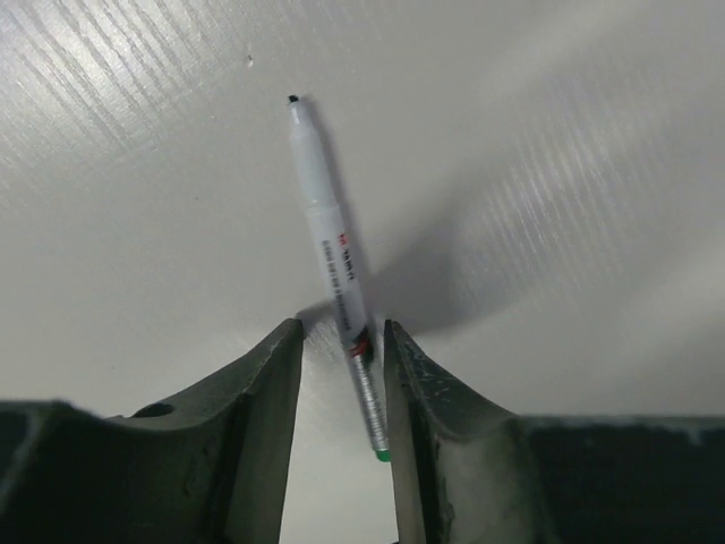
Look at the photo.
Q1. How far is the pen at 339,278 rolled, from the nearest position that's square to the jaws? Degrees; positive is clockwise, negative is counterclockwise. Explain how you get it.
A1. Ends: upper 293,95; lower 386,461
Axis, lower to upper (right, down, forward): x=-0.21, y=-0.90, z=-0.38
Fingers: x=0.01, y=-0.76, z=0.65
Result: -13

